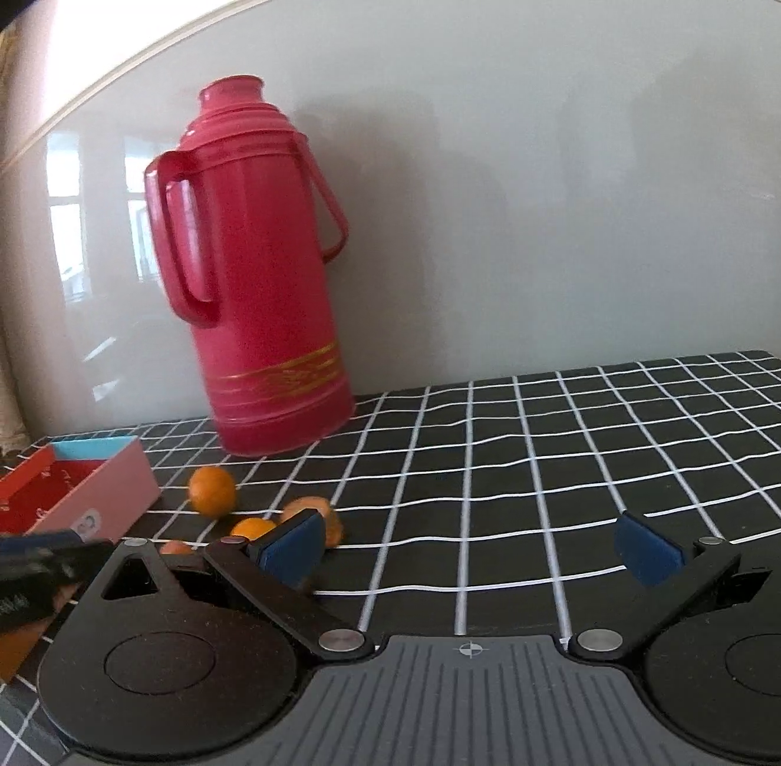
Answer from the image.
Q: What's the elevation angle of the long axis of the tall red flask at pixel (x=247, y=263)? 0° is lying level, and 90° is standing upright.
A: 89°
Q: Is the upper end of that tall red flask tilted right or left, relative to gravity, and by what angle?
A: 0°
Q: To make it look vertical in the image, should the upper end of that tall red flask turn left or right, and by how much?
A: turn it right by 10°
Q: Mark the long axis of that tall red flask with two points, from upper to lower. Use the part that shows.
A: (x=228, y=77) and (x=293, y=448)
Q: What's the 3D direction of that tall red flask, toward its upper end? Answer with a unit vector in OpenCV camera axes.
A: x=-0.18, y=-0.94, z=-0.30
